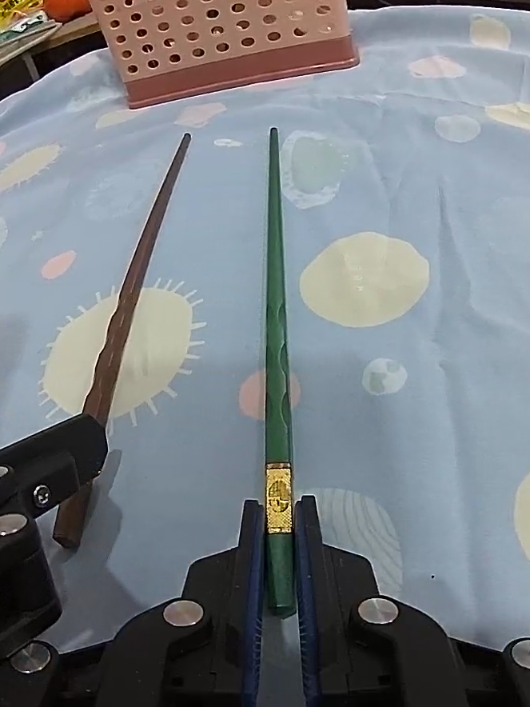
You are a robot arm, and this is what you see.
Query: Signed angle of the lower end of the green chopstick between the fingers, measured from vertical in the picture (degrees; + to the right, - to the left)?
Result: 1
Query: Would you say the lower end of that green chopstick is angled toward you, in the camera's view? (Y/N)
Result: Y
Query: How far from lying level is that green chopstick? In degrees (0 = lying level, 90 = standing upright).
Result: 2°
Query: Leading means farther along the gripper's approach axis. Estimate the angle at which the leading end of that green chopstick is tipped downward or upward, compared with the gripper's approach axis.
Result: 39° up
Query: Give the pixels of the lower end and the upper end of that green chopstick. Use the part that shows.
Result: (281,618) and (273,128)
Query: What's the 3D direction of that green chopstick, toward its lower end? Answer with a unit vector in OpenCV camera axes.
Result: x=0.00, y=0.76, z=-0.65
